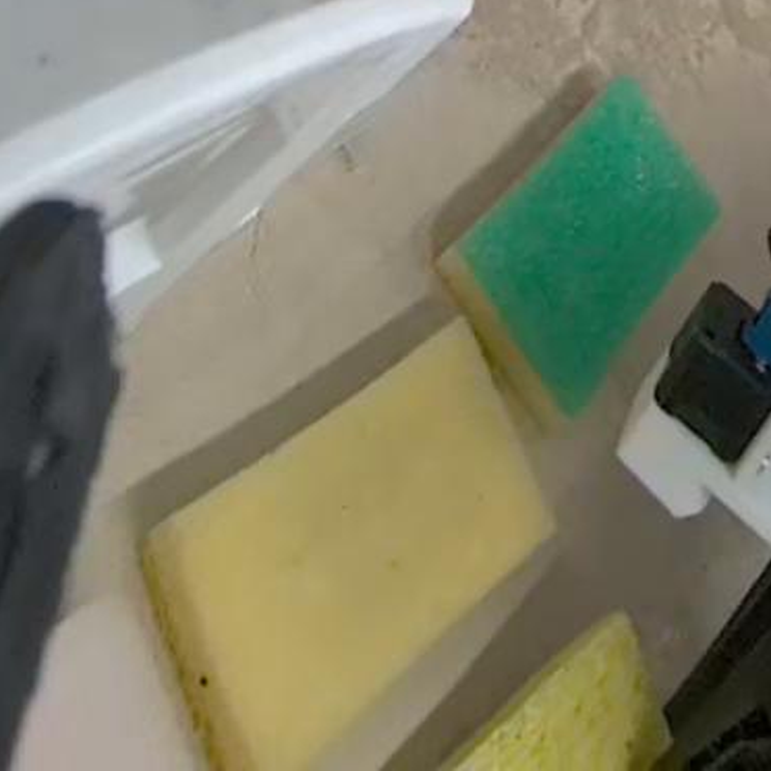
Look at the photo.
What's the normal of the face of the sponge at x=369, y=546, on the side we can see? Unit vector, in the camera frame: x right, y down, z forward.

(0.52, -0.32, -0.80)

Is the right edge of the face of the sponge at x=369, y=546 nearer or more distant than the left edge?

more distant

